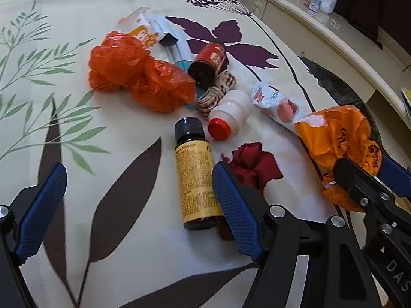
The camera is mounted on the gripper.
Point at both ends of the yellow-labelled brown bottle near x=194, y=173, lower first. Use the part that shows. x=201, y=229 and x=185, y=117
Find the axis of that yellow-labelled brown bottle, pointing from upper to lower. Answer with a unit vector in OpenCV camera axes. x=0.18, y=0.85, z=-0.50
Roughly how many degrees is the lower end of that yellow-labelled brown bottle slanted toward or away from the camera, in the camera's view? 27° toward the camera
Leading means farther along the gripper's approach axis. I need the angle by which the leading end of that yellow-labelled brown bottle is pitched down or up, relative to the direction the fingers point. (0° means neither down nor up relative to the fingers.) 31° up
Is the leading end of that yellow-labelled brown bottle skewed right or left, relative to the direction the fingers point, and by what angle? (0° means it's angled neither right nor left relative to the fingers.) 0°
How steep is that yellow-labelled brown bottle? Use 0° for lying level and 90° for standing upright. 3°
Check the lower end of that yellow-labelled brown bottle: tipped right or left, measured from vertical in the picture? right
